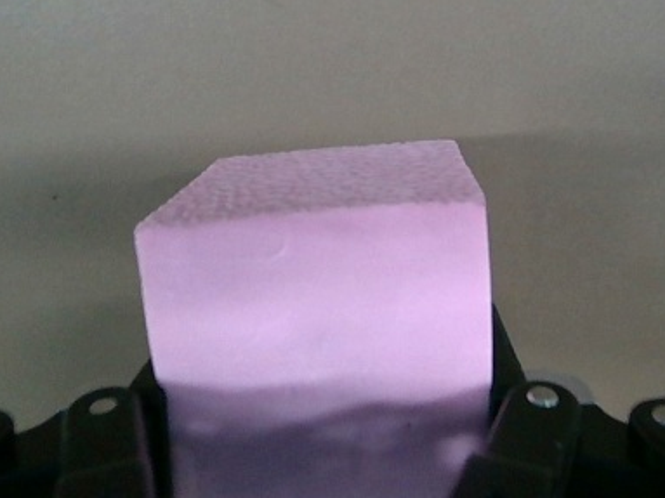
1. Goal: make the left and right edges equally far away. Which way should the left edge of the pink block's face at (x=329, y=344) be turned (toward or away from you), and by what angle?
Turn it toward me by 6°
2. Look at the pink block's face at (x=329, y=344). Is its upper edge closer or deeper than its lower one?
Closer
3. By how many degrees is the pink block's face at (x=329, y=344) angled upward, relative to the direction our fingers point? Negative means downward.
2
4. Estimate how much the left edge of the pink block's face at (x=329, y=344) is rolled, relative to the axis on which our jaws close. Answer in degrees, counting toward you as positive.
-1
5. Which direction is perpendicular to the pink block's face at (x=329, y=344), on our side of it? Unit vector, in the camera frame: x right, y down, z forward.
x=-0.09, y=0.31, z=-0.95
